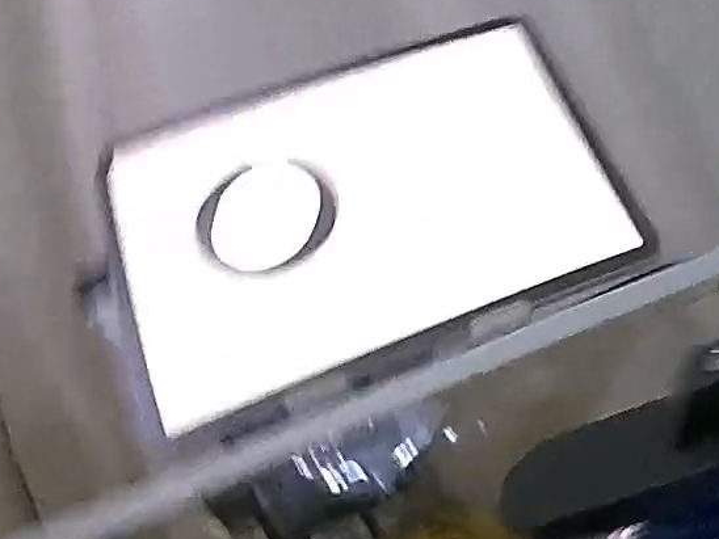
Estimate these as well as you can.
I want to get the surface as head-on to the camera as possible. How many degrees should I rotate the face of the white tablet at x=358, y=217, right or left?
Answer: Turn it 9° right
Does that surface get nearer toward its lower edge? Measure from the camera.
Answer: Yes
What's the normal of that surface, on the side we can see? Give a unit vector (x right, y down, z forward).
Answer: x=-0.13, y=-0.56, z=-0.82
